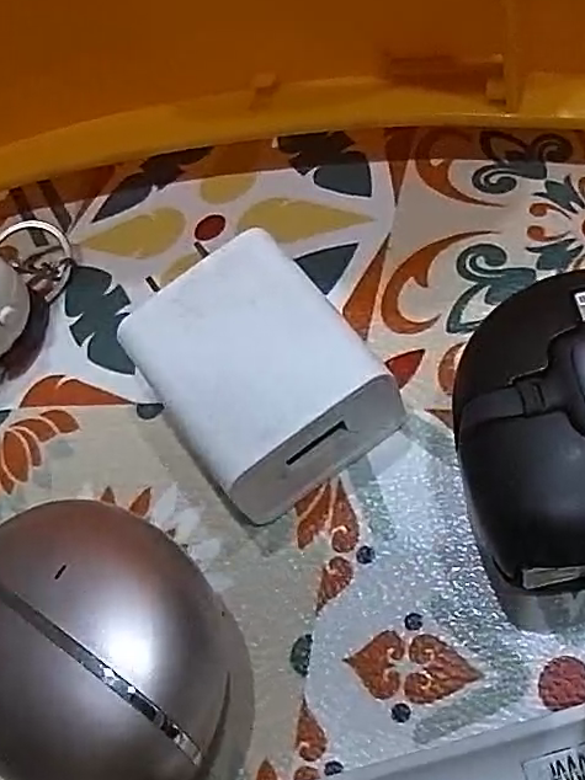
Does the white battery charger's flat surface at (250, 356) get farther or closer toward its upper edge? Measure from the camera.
Farther.
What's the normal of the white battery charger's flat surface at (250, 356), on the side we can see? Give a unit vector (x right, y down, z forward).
(-0.27, -0.46, -0.85)
